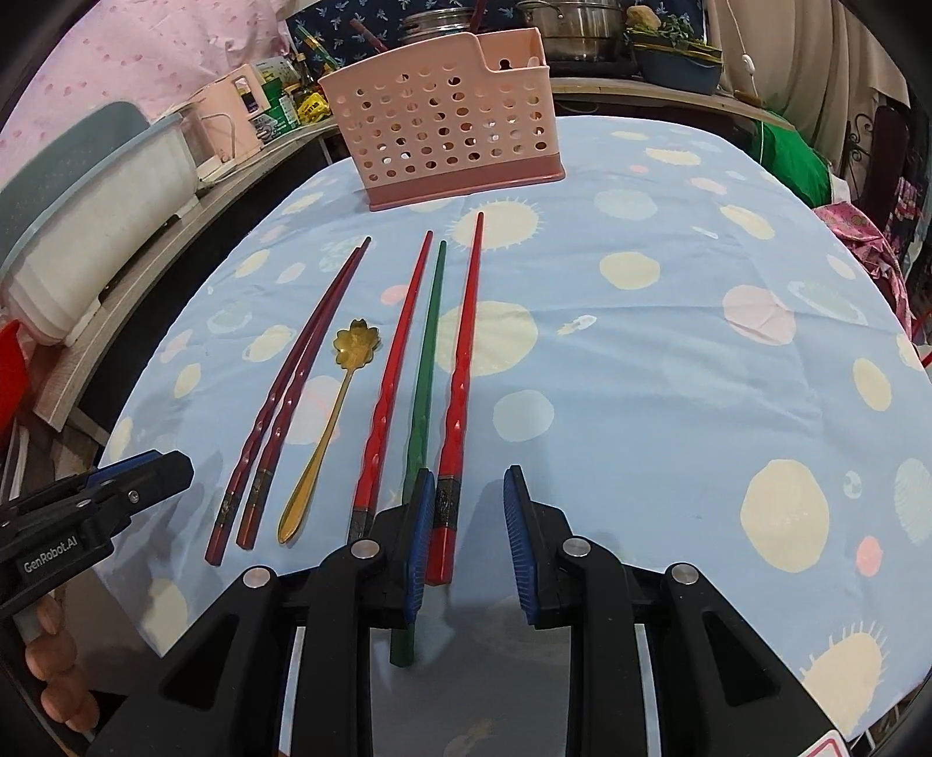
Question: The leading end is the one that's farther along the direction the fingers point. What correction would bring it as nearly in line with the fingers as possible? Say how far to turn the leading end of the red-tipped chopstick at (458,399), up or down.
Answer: turn it 40° down

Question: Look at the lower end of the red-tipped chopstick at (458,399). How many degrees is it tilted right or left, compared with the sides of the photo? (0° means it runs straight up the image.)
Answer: 6° left

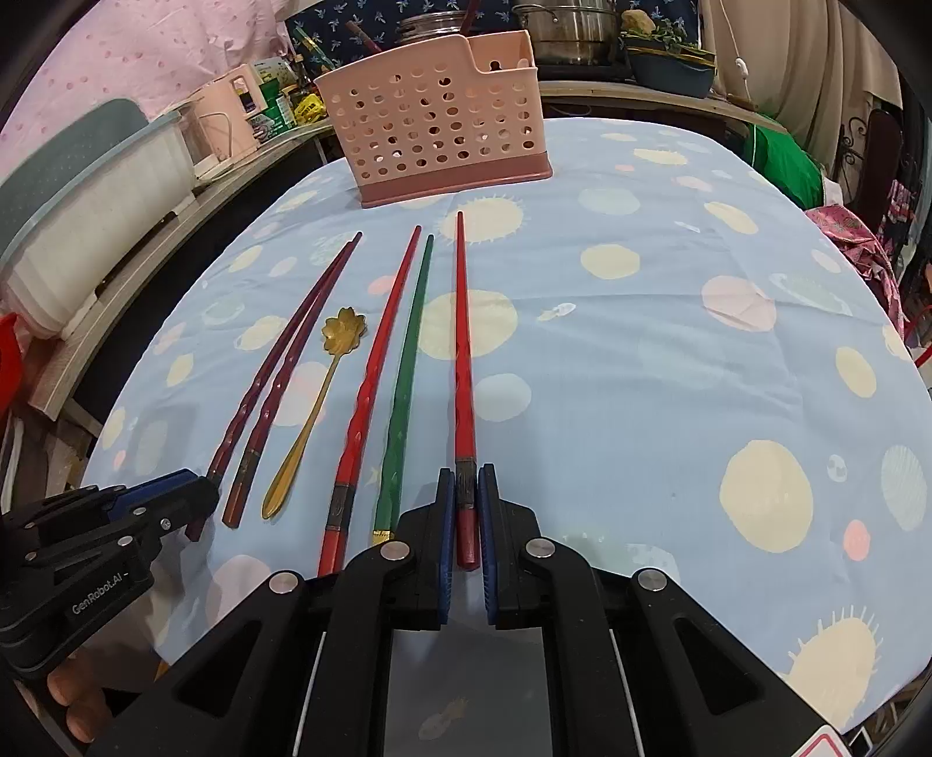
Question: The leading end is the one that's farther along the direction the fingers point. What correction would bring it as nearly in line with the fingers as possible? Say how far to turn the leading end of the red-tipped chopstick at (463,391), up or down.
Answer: turn it 37° down

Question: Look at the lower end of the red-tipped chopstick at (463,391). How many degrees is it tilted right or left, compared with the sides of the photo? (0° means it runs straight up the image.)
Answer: 1° right

